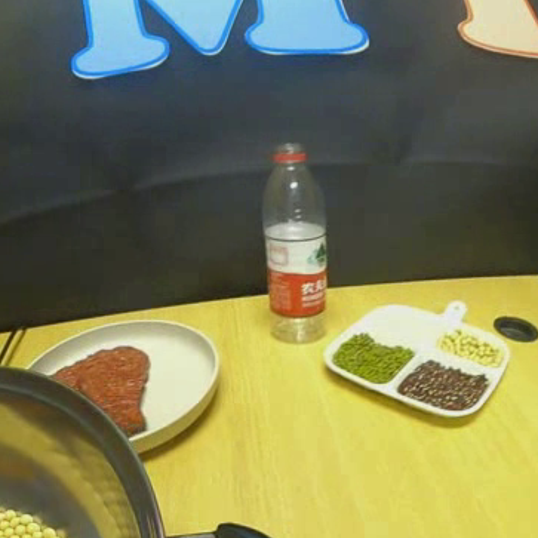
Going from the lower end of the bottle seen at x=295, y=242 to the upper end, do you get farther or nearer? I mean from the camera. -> Nearer
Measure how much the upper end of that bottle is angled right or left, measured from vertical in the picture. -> 3° left
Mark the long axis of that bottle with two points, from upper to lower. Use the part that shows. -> x=287, y=144 and x=298, y=341
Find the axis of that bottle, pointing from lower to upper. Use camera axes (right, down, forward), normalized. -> x=-0.05, y=-0.98, z=-0.19
